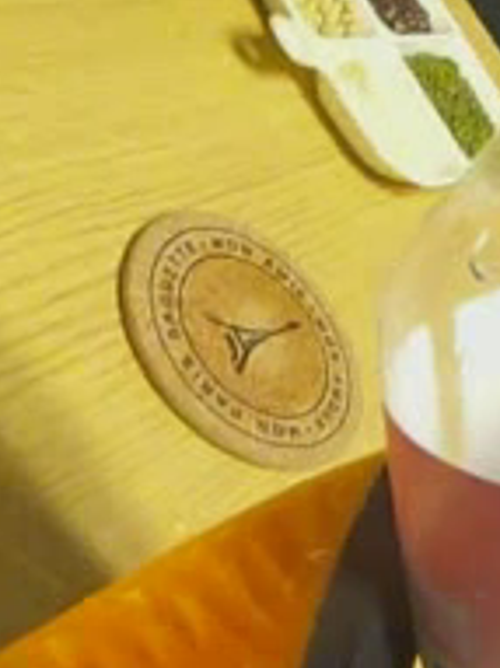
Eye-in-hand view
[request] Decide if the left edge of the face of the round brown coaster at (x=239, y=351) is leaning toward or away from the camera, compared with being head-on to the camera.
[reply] Toward.
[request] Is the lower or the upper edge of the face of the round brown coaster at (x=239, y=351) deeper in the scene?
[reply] Upper.
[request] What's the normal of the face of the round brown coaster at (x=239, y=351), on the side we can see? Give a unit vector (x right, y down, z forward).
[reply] [0.61, -0.45, -0.65]
